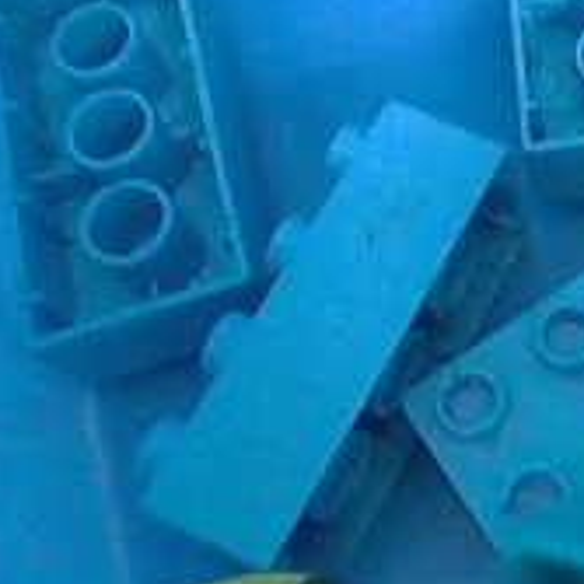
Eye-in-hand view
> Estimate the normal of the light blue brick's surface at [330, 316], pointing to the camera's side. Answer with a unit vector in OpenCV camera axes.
[-0.22, -0.33, -0.92]
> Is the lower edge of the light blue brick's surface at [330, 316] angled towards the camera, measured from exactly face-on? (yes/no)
Yes
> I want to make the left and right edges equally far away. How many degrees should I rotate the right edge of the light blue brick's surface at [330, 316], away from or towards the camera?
Turn it 12° away from the camera
